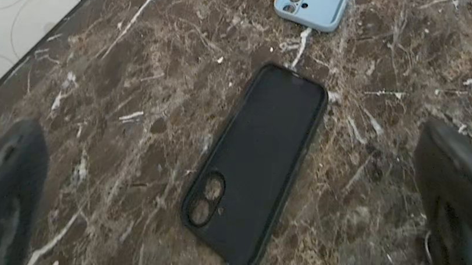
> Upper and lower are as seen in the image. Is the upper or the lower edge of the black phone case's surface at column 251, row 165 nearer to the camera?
lower
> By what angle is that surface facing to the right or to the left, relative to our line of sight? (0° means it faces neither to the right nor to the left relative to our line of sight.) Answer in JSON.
{"direction": "left", "degrees": 14}
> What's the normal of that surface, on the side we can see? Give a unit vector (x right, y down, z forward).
(-0.25, -0.44, -0.86)
